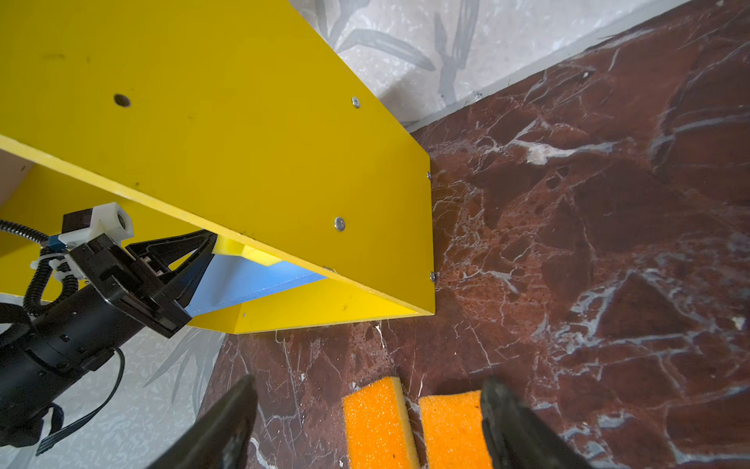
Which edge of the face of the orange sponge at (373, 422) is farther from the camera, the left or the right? The left edge
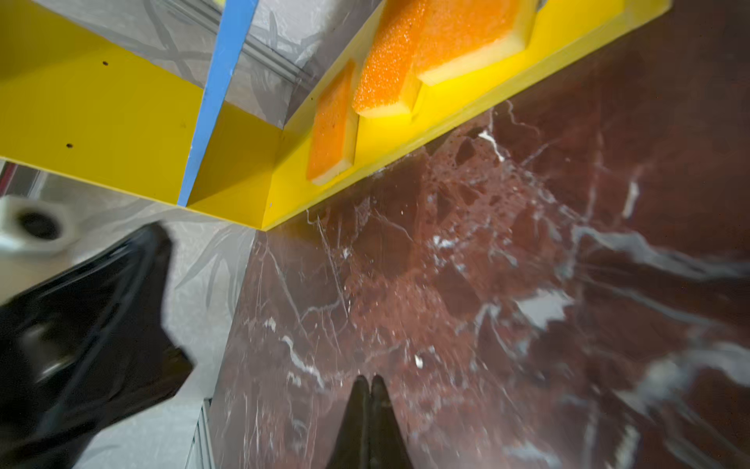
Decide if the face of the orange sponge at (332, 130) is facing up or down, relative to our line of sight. Up
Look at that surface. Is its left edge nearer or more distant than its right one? More distant
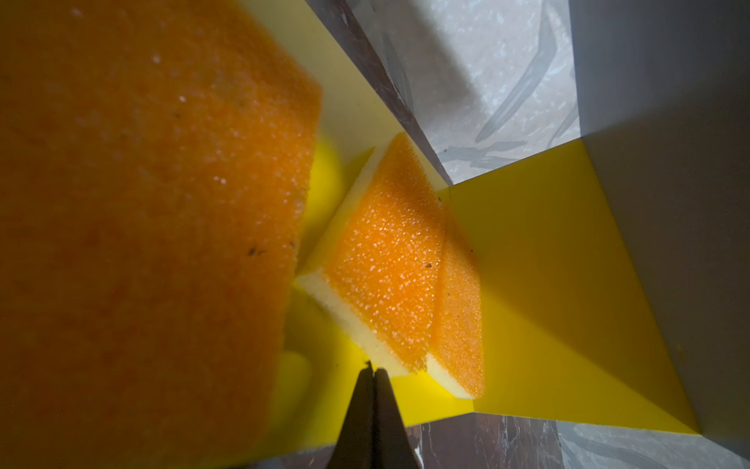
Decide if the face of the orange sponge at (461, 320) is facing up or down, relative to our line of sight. Up
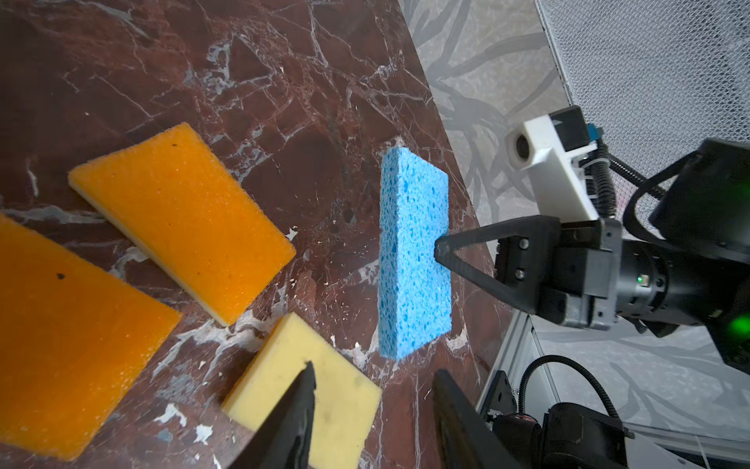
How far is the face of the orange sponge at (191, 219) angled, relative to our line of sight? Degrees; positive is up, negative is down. 16
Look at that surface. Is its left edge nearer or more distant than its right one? Nearer
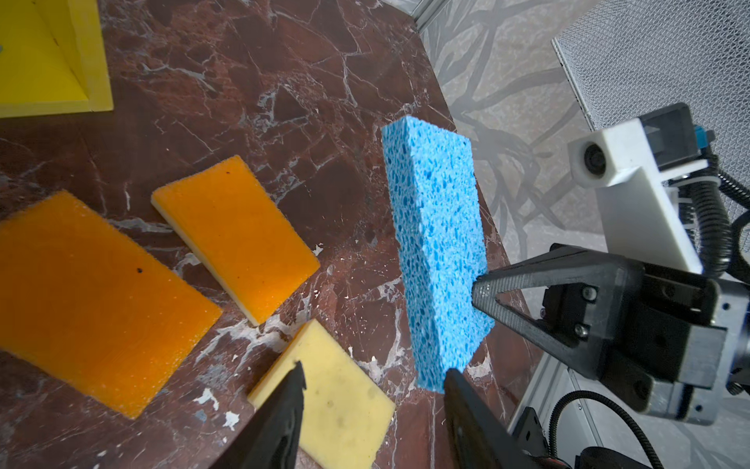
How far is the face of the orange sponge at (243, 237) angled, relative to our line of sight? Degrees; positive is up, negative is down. 17
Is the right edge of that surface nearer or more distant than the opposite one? More distant
